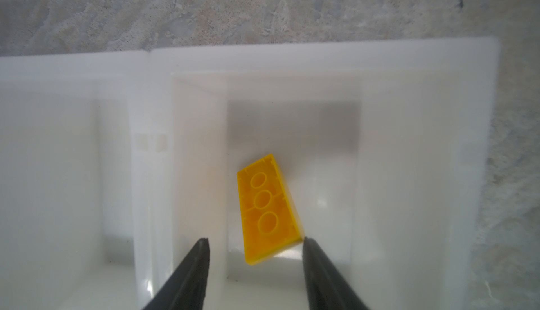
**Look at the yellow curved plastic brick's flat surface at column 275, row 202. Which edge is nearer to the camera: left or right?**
right

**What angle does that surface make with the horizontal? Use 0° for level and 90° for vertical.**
55 deg

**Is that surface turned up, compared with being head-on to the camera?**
yes

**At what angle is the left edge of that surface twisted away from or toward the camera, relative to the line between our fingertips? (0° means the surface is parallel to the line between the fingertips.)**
away by 29 deg

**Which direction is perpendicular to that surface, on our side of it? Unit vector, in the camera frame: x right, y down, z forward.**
x=-0.43, y=-0.64, z=-0.64

